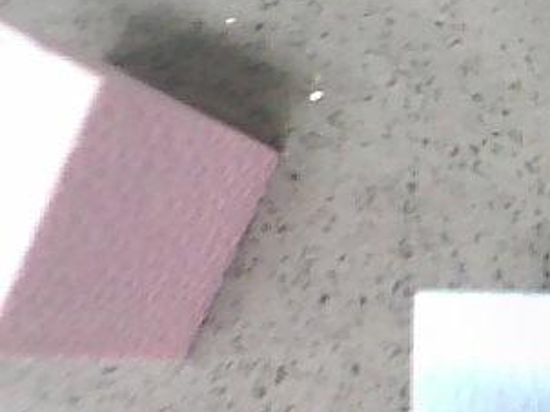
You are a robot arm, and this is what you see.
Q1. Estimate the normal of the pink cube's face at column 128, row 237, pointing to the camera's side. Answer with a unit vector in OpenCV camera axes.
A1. x=0.74, y=0.40, z=-0.55

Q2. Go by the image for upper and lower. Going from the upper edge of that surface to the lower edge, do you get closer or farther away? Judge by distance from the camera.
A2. farther away

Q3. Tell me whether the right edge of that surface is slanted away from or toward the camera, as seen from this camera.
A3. away

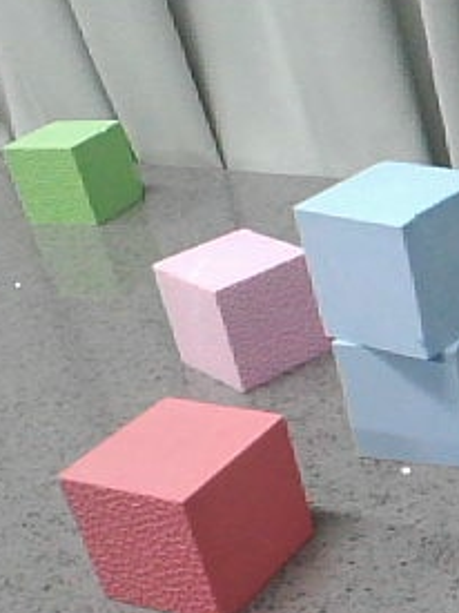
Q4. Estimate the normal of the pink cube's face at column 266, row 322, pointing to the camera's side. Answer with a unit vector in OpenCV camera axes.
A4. x=0.52, y=0.23, z=-0.82

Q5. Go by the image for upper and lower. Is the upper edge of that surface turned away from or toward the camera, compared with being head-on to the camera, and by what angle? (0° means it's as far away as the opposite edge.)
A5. toward by 17°

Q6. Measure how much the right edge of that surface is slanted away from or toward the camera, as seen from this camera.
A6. away by 34°

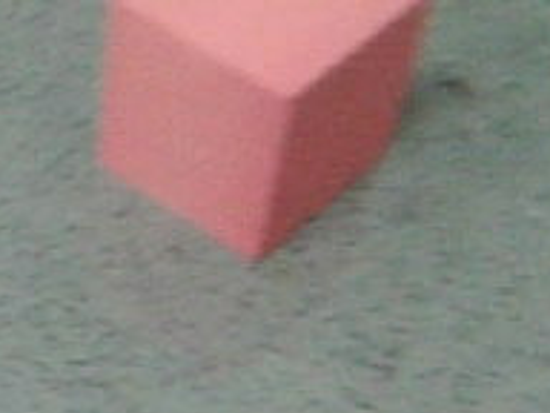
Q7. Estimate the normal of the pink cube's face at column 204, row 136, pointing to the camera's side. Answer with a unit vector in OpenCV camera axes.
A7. x=-0.60, y=0.52, z=-0.61

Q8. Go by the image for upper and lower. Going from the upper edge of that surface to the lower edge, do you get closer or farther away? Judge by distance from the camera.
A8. farther away

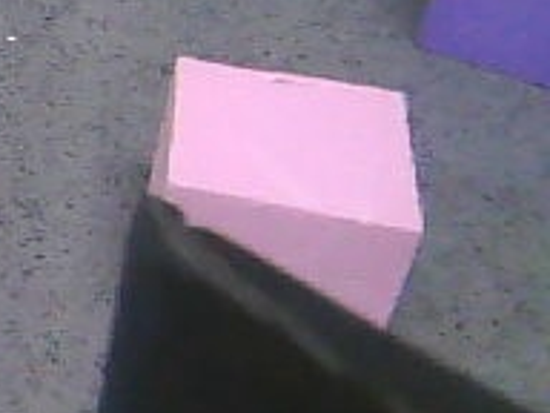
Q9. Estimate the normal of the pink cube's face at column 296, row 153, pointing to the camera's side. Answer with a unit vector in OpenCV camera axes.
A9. x=0.21, y=-0.73, z=-0.65

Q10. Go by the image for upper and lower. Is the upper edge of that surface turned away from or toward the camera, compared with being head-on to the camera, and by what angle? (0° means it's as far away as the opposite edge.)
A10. away by 51°

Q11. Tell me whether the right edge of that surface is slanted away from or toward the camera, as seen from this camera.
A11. away

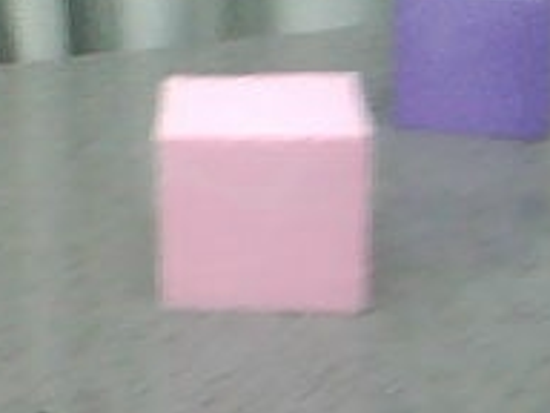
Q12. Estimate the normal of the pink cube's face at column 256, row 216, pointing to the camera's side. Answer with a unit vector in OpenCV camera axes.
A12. x=0.00, y=0.40, z=-0.91

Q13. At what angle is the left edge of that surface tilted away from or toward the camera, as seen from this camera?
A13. away by 1°

